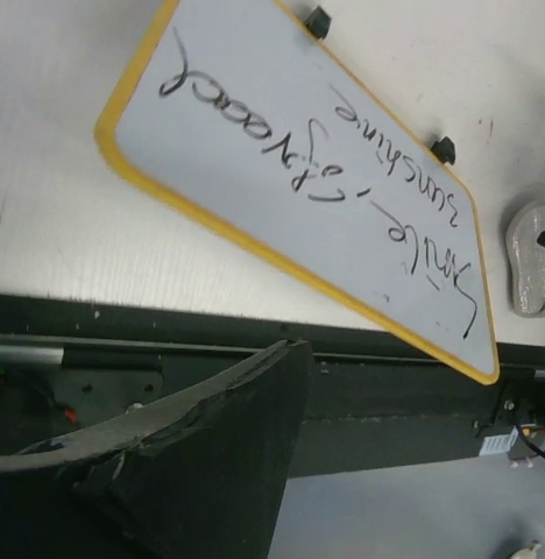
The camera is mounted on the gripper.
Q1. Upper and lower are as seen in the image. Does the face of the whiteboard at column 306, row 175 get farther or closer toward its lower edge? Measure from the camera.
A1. closer

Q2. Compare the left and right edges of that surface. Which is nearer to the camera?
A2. left

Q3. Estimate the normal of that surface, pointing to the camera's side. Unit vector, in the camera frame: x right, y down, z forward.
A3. (0.61, -0.40, -0.68)

